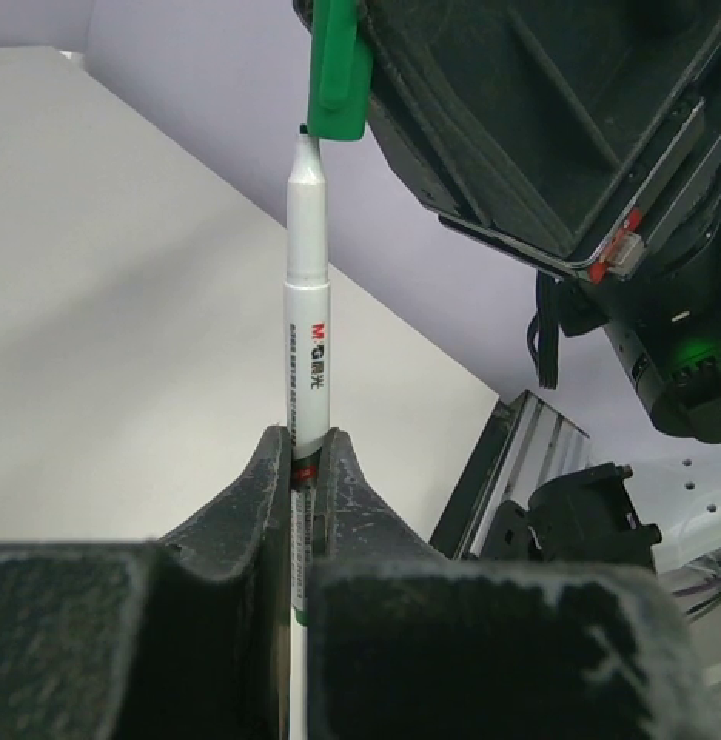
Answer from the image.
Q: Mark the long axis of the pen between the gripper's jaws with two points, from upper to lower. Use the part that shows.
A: [312, 127] and [301, 623]
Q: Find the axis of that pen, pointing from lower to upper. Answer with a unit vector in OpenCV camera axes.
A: x=0.05, y=-0.94, z=-0.35
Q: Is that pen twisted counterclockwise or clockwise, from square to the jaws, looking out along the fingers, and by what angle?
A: Clockwise by 3°.
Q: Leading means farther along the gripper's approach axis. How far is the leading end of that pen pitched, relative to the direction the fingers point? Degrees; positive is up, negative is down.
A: 61
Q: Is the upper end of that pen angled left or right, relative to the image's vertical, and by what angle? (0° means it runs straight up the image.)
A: Right by 1°.
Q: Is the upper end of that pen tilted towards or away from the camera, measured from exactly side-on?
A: Towards.
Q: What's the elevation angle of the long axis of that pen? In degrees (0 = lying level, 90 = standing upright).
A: 56°.
